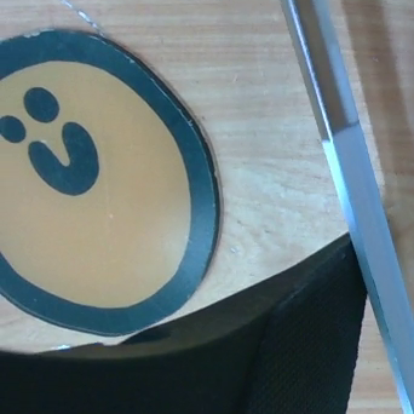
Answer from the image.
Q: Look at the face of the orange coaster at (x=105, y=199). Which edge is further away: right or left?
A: Left
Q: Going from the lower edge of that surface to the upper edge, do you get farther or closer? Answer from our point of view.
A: Closer
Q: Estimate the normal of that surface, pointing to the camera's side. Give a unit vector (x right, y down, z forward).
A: [-0.50, 0.32, -0.80]
